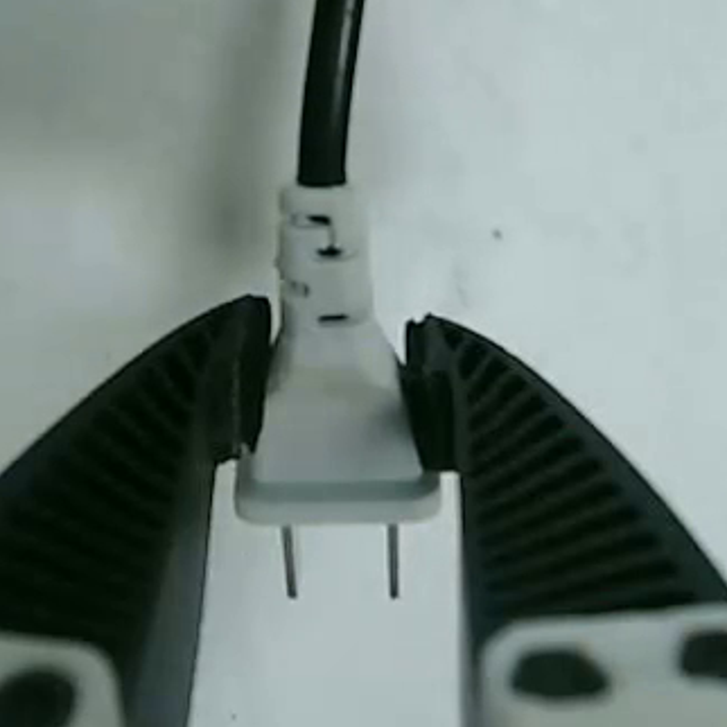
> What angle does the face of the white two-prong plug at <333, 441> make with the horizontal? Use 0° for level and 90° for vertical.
42°
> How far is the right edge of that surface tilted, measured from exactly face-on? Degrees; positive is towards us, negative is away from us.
3
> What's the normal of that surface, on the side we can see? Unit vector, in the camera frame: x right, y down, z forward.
x=-0.03, y=-0.08, z=-1.00
